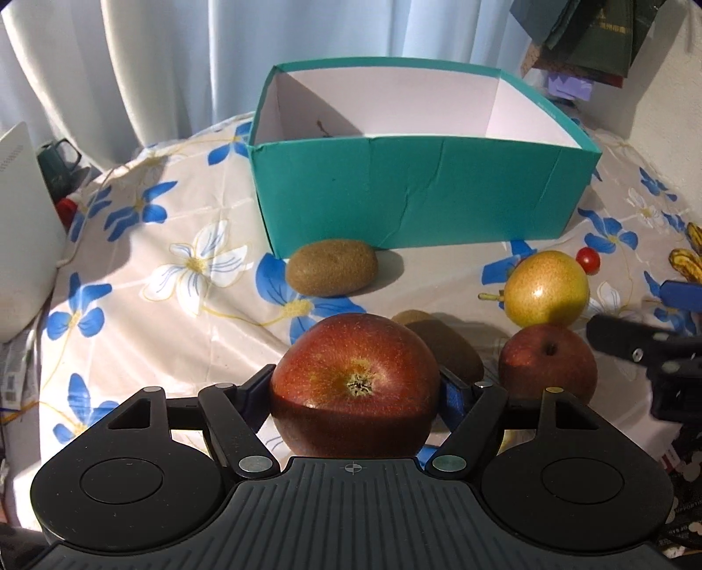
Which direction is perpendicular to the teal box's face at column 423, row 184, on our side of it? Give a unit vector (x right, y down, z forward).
x=0.12, y=0.81, z=-0.58
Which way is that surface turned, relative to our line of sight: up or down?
Down
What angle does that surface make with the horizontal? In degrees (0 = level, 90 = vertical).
90 deg
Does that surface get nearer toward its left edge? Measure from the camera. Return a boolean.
True
